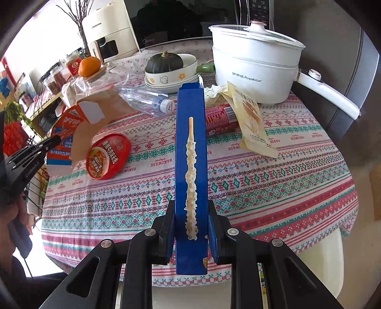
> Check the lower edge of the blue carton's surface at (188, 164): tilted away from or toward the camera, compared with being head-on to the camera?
Toward.
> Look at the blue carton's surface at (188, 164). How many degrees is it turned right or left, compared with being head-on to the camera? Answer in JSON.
{"direction": "left", "degrees": 4}
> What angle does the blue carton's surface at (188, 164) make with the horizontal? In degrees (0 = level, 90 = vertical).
19 degrees.
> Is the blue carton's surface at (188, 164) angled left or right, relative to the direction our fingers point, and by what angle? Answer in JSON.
{"direction": "left", "degrees": 3}
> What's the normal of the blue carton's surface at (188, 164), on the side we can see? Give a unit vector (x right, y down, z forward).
[-0.05, -0.29, -0.96]
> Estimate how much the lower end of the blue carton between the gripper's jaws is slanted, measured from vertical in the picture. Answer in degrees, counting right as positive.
0
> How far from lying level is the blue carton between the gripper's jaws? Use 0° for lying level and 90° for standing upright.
19 degrees.
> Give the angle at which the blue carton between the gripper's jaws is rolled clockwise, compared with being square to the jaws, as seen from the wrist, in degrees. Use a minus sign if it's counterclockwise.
0
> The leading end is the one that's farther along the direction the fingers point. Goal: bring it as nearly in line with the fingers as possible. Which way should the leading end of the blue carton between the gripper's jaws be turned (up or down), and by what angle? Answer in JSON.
{"turn": "down", "degrees": 64}
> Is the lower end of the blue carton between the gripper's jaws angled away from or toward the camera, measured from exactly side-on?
Toward.
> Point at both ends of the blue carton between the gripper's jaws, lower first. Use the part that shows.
(191, 274) and (191, 82)
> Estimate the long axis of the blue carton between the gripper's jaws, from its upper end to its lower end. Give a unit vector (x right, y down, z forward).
[0.00, 0.96, -0.28]
